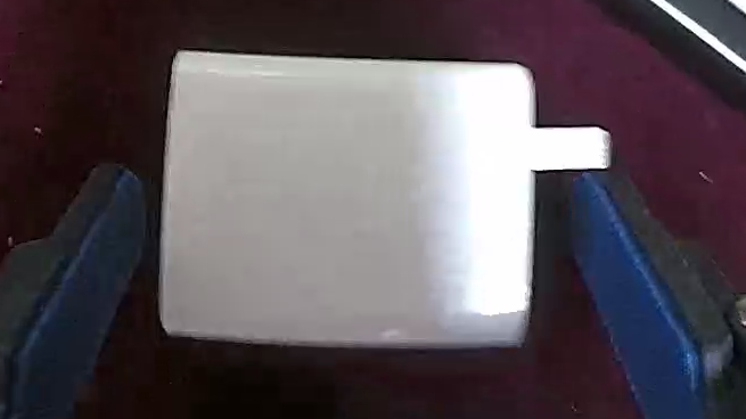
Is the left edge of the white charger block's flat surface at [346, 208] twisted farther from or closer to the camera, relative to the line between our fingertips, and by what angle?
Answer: 2 degrees closer
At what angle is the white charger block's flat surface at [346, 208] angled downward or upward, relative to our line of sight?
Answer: 3 degrees down
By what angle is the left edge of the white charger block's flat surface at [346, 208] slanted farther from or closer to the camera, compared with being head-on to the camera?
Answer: 2 degrees closer
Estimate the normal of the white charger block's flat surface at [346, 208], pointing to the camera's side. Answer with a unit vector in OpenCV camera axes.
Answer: [0.08, 0.06, -1.00]
